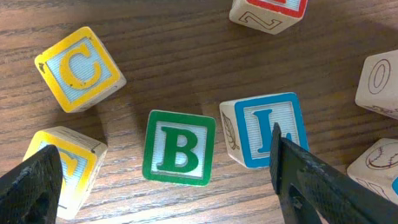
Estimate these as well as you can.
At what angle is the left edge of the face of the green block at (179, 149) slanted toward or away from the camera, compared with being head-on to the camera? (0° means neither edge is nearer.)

4 degrees toward the camera

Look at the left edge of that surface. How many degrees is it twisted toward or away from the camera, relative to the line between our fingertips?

1 degree toward the camera

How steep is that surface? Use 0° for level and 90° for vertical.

1 degree

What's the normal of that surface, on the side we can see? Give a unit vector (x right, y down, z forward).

x=0.14, y=0.01, z=-0.99

